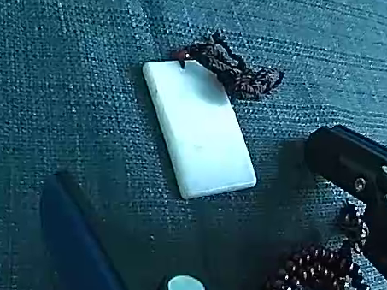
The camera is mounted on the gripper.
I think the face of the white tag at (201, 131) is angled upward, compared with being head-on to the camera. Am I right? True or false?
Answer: True.
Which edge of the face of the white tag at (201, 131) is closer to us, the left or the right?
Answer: The left edge.
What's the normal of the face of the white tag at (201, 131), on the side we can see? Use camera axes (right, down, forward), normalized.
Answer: x=0.52, y=-0.41, z=-0.75
